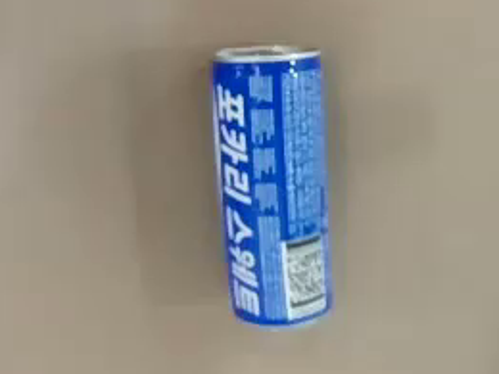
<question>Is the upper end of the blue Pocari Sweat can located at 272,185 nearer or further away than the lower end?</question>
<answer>nearer</answer>
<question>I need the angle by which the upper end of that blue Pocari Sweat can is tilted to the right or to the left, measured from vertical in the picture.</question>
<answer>3 degrees to the left</answer>
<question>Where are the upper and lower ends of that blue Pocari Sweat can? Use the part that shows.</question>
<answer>268,46 and 281,324</answer>
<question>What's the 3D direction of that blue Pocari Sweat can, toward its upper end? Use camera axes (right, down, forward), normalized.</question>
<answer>(-0.06, -0.96, -0.26)</answer>
